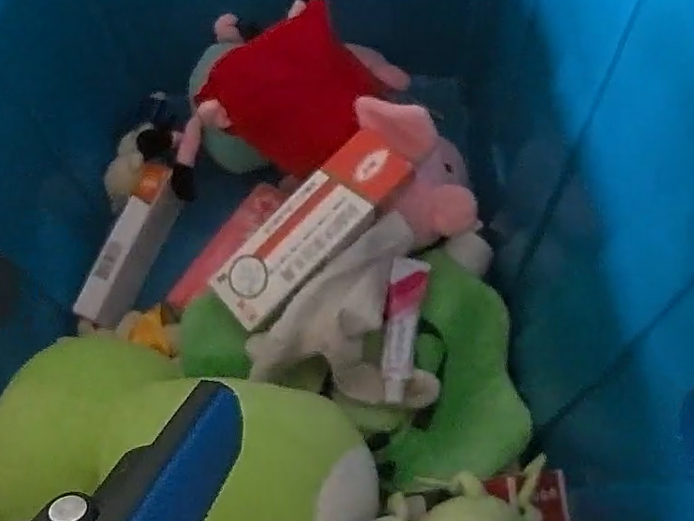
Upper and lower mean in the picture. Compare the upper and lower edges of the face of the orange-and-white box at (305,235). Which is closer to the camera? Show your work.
Normal (right, down, forward): [-0.22, -0.14, -0.97]
Result: lower
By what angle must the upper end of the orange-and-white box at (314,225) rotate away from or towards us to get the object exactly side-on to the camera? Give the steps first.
Ends: upper (402,139); lower (229,314)
Axis, lower to upper (right, down, forward): [0.70, -0.71, -0.06]
Result: turn it away from us by 4°
